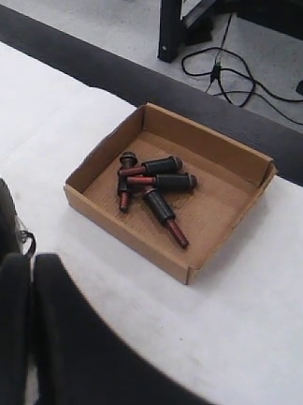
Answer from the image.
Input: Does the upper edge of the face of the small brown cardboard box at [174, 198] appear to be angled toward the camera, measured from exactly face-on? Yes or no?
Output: no
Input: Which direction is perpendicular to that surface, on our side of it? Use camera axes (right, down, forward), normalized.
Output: [0.03, -0.53, -0.85]
